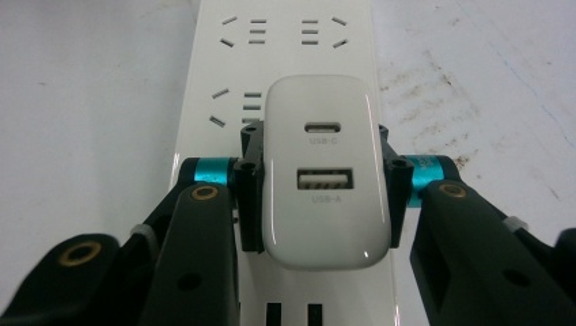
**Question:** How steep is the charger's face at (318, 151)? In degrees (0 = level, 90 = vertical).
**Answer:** 4 degrees.

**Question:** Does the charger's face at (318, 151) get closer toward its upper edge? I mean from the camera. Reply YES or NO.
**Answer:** NO

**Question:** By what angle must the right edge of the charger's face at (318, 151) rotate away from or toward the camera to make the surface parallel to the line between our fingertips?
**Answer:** Turn it 2 degrees away from the camera.

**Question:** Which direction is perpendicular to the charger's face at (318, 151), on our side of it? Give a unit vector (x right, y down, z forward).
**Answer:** [-0.02, -0.41, -0.91]

